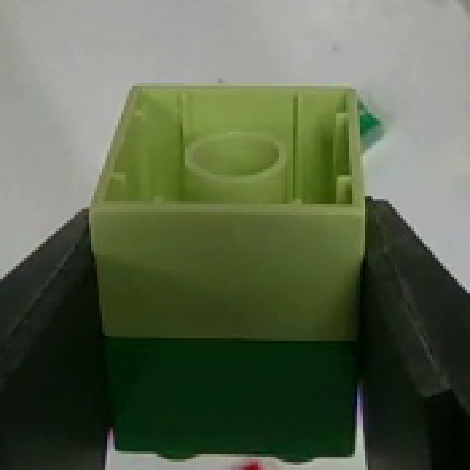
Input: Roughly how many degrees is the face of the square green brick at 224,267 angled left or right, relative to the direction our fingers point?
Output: 3 degrees left
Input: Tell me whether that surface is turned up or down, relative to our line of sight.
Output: down
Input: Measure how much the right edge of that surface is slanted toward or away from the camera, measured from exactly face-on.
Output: 7 degrees toward
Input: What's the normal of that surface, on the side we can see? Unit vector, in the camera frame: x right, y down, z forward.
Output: [-0.08, 0.58, -0.81]
